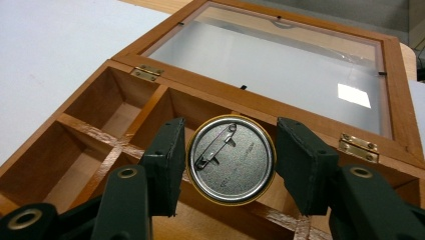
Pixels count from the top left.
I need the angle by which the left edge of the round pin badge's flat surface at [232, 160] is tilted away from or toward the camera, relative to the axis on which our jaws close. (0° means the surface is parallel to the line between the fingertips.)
away from the camera by 1 degree
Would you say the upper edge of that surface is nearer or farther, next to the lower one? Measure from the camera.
farther
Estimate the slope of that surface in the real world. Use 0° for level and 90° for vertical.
9 degrees
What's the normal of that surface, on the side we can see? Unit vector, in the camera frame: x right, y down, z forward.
(-0.01, -0.40, -0.92)
